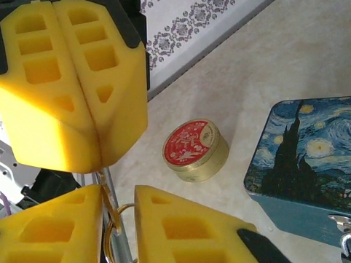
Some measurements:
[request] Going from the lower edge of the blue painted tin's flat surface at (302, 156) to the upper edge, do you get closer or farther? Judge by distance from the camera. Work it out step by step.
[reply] Normal (right, down, forward): x=-0.52, y=-0.64, z=-0.57
Result: farther
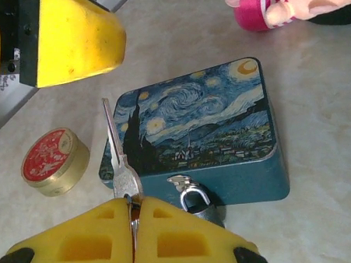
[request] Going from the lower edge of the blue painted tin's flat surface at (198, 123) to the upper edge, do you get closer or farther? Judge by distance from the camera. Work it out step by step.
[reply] Normal (right, down, forward): x=-0.39, y=-0.58, z=-0.71
Result: farther
